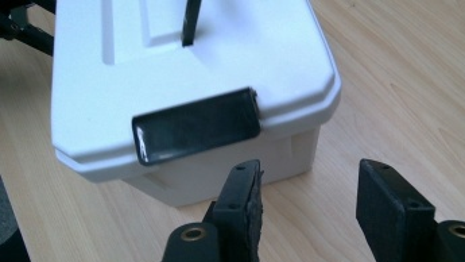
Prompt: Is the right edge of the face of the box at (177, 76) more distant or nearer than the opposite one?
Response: Nearer.

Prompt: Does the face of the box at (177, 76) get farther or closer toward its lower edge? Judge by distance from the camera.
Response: Closer.

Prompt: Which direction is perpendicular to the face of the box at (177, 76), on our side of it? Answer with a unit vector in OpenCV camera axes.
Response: [-0.21, -0.49, -0.85]

